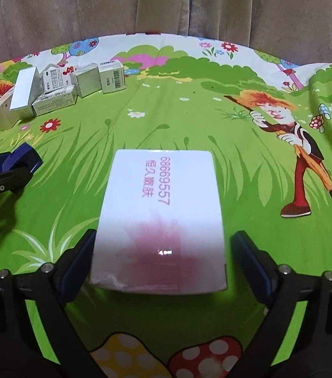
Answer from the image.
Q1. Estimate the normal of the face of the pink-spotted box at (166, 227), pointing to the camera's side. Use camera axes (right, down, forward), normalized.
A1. x=0.00, y=-0.48, z=-0.88

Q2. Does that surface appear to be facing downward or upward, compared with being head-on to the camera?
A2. Up

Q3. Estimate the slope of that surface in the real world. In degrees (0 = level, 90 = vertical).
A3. 5 degrees

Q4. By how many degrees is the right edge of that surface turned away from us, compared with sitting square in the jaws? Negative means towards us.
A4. 0

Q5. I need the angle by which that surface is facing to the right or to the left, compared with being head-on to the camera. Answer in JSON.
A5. {"direction": "none", "degrees": 0}

